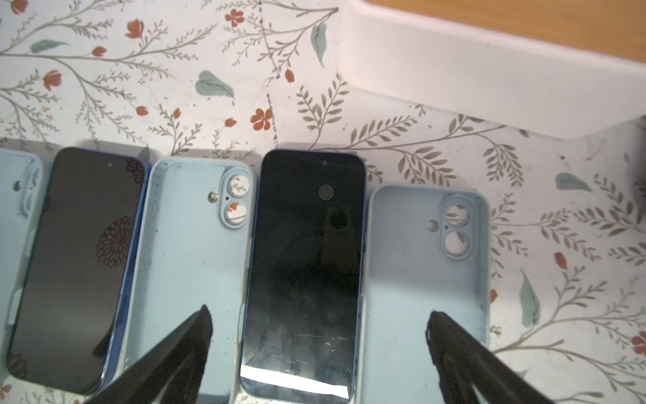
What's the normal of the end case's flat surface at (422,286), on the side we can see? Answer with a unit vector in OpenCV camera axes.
(-0.04, -0.10, -0.99)
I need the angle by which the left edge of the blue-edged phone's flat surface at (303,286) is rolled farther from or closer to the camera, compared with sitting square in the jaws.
3 deg farther
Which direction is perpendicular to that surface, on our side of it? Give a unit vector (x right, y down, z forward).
(-0.05, -0.05, -1.00)
